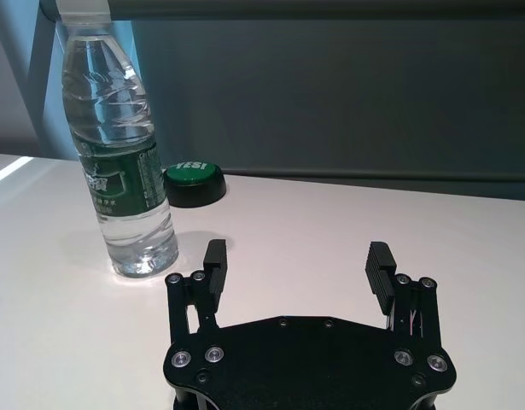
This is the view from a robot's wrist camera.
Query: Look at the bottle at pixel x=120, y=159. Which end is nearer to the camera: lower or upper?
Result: upper
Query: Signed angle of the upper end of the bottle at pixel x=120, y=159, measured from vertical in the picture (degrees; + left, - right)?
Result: 14
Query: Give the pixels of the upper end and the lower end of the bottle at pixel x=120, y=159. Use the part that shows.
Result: x=86, y=24 and x=148, y=275
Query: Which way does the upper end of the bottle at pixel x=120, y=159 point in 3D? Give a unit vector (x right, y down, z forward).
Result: x=-0.05, y=-0.89, z=-0.44
